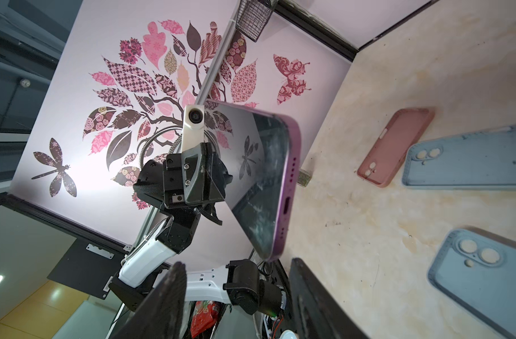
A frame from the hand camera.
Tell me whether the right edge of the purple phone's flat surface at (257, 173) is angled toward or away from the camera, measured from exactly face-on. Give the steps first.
Normal (right, down, forward): (-0.88, 0.07, -0.48)
Result: Toward.
